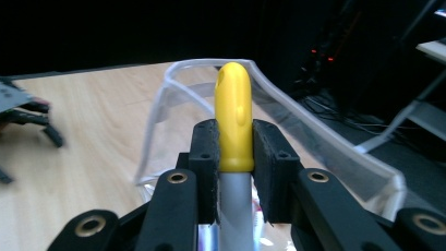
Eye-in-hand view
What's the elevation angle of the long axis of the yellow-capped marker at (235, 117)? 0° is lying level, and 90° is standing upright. 31 deg
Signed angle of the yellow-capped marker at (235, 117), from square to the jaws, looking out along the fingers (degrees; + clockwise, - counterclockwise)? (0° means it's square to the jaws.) -3
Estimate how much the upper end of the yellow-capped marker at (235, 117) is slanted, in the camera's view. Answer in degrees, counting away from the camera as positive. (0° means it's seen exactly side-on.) 19
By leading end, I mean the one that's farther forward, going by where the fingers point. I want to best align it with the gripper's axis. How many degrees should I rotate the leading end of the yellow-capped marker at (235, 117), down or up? turn it down by 56 deg
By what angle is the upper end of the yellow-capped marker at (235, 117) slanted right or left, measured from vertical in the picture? left by 4 deg
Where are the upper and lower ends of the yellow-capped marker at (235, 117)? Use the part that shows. (231, 62) and (239, 172)
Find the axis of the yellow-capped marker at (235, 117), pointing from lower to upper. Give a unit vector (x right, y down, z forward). x=-0.05, y=-0.96, z=0.28
